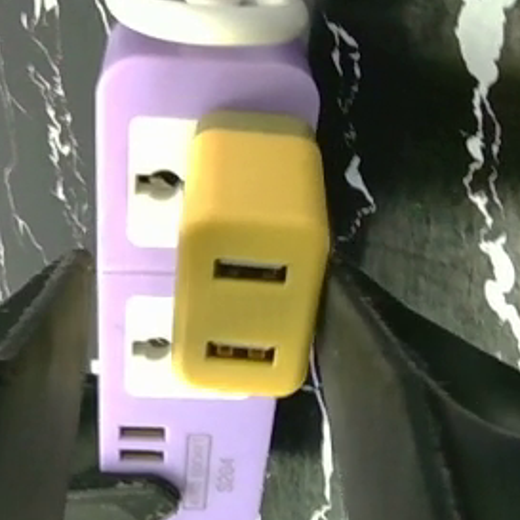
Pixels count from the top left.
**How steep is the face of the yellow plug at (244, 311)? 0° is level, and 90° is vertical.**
43 deg

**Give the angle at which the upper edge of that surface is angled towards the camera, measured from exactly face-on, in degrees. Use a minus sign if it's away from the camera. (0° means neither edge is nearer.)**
35

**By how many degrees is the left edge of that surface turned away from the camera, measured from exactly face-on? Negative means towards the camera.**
3

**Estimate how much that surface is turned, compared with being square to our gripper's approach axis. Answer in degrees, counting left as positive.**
6

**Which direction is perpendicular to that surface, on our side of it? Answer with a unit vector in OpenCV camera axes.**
x=-0.03, y=0.51, z=-0.86

